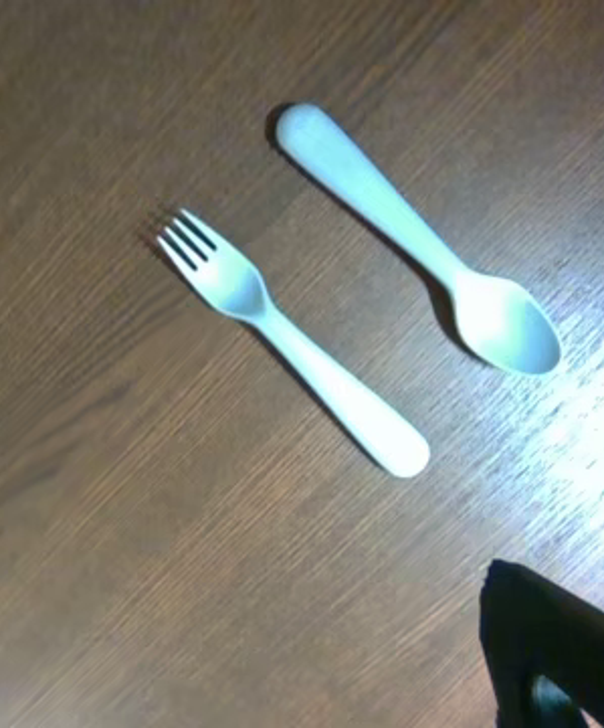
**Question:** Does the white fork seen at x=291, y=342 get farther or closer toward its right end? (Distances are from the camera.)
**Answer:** farther

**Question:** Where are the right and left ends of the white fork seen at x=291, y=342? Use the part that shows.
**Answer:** x=420, y=470 and x=170, y=222

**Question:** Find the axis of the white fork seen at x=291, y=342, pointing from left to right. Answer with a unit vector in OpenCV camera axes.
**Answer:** (0.68, 0.69, 0.23)

